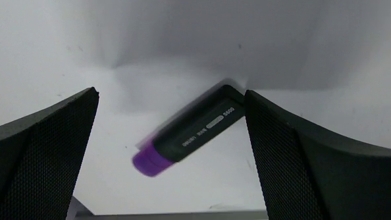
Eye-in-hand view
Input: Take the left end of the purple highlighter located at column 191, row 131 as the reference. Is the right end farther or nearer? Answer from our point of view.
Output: nearer
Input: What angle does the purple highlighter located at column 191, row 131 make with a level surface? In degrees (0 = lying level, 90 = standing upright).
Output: 4°
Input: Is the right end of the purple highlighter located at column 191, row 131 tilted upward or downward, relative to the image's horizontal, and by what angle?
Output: up by 37°
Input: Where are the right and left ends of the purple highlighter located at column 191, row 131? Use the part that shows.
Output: column 241, row 93 and column 138, row 171
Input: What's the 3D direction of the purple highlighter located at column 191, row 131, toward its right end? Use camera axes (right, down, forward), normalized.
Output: [0.64, -0.52, -0.56]
